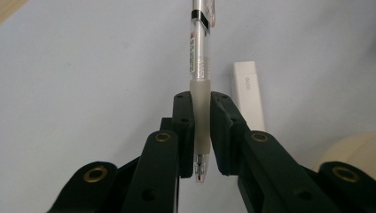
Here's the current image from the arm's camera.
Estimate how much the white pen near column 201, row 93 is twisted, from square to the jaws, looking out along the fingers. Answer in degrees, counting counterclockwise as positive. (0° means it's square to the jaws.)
1
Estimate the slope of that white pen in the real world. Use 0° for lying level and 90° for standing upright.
14 deg.
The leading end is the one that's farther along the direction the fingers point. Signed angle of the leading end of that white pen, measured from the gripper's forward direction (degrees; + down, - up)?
-70
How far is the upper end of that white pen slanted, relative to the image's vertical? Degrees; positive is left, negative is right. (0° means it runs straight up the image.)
1
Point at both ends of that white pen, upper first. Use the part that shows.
column 199, row 0 and column 202, row 182
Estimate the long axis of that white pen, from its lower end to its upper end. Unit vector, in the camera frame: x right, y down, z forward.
(-0.01, -1.00, 0.05)
